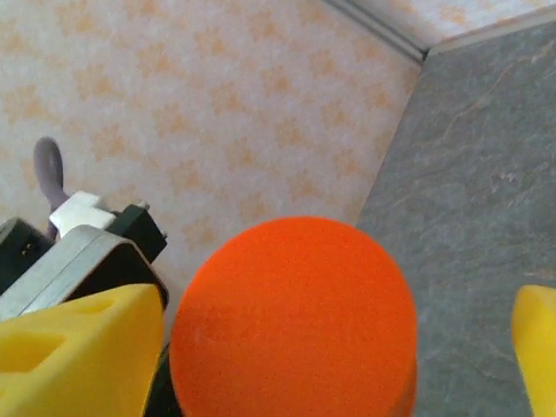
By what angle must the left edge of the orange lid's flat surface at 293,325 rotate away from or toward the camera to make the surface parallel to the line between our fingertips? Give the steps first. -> Normal (right, down, forward): x=-0.23, y=-0.52, z=-0.82
Line between the fingertips: x=0.99, y=0.01, z=-0.13
Result: Turn it toward the camera by 7°.
